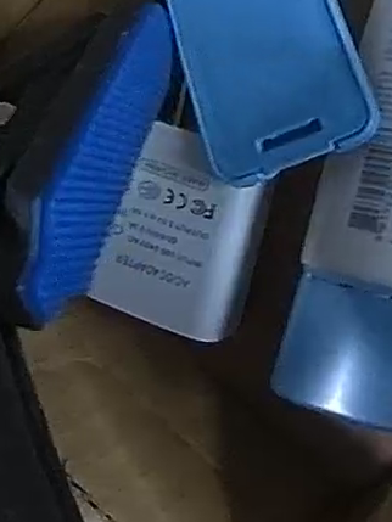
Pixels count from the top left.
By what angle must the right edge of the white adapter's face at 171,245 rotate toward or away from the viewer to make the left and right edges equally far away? Turn it away from the viewer by 22 degrees.
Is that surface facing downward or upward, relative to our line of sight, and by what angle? Down by 5 degrees.
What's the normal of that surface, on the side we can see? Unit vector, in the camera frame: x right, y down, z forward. [-0.34, 0.11, -0.93]
